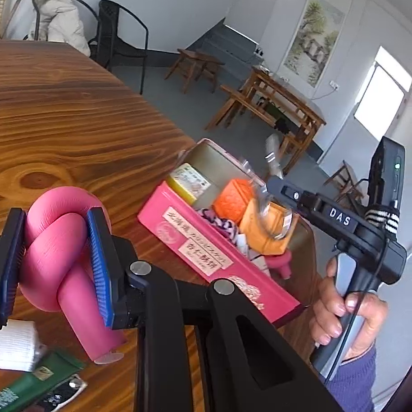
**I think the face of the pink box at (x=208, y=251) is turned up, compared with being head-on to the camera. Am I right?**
No

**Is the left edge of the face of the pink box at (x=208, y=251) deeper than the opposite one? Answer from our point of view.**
Yes

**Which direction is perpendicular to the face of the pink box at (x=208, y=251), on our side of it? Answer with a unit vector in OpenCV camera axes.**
x=-0.33, y=0.47, z=-0.82

